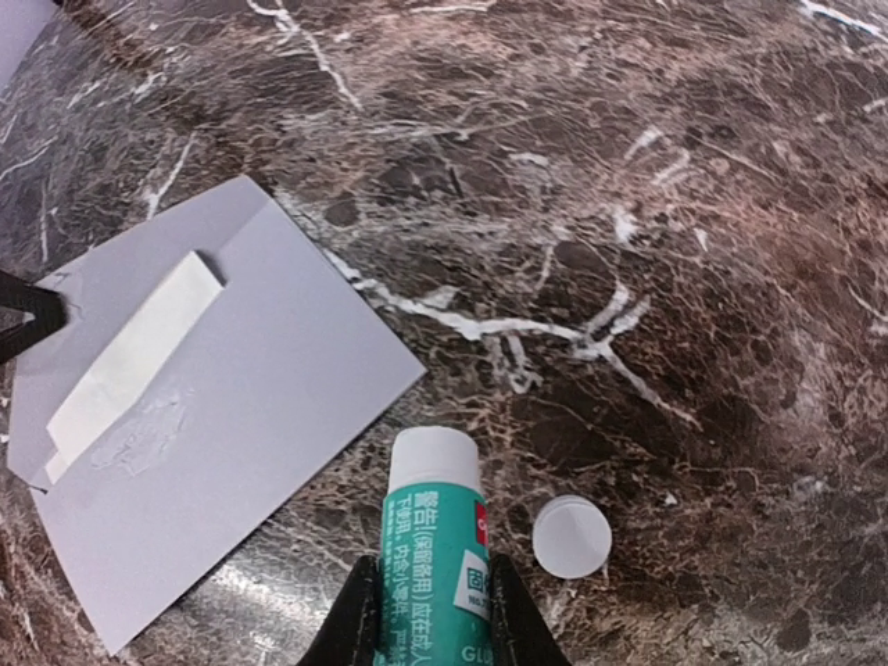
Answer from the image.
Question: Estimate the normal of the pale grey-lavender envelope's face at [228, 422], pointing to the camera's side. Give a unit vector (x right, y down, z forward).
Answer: x=-0.18, y=-0.23, z=-0.96

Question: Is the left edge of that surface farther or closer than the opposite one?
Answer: farther

